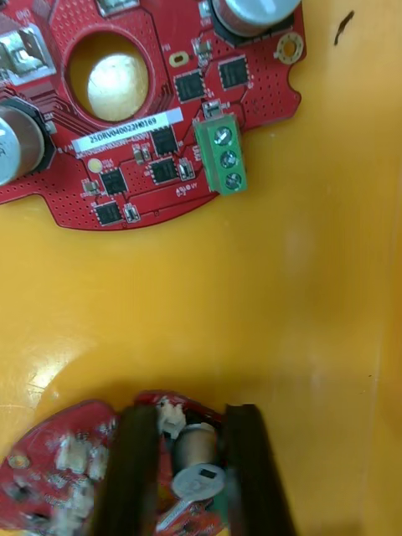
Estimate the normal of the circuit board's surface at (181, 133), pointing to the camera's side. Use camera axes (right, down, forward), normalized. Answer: (0.08, 0.48, -0.87)
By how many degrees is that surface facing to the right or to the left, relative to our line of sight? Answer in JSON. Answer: {"direction": "right", "degrees": 1}
